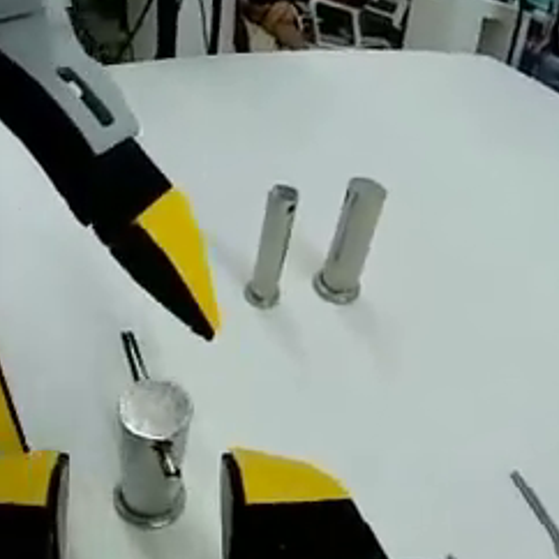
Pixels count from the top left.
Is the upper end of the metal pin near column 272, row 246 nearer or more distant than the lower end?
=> nearer
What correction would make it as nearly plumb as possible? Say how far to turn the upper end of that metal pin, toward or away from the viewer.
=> turn it 2 deg toward the viewer
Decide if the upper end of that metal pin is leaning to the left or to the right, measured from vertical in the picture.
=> to the right
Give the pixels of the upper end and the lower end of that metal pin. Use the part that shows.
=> column 284, row 184 and column 259, row 308
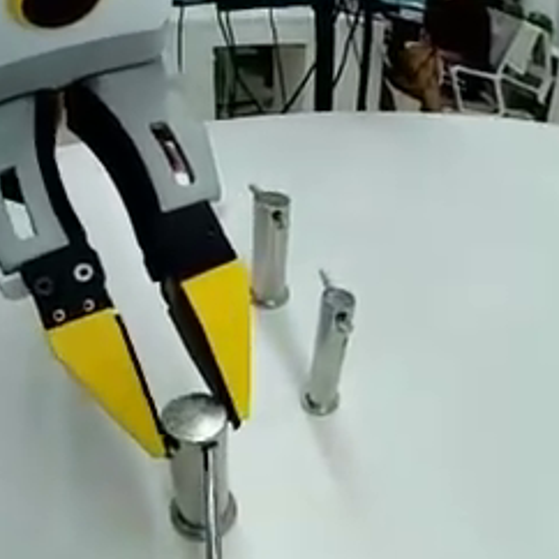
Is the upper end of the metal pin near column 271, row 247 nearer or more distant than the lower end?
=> nearer
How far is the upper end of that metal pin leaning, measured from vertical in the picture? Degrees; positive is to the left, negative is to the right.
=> -2
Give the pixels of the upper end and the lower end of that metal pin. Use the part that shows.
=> column 273, row 186 and column 268, row 308
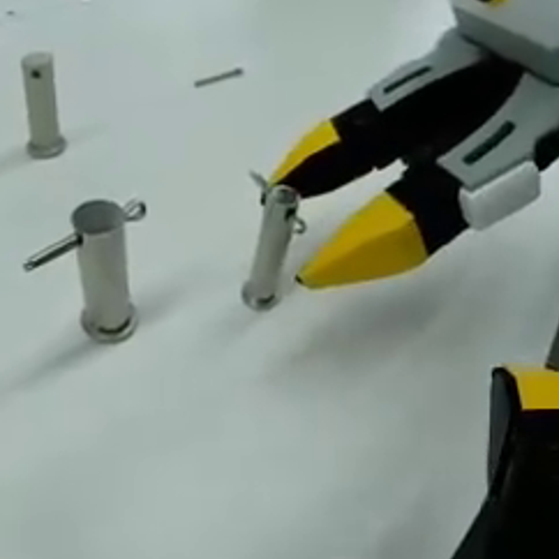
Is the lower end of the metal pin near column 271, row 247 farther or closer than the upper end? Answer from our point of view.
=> farther
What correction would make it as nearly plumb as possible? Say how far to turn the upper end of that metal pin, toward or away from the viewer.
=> turn it 1 deg toward the viewer
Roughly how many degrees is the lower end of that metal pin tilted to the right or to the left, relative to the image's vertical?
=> 13 deg to the left
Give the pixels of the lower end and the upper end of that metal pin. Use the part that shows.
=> column 256, row 309 and column 286, row 186
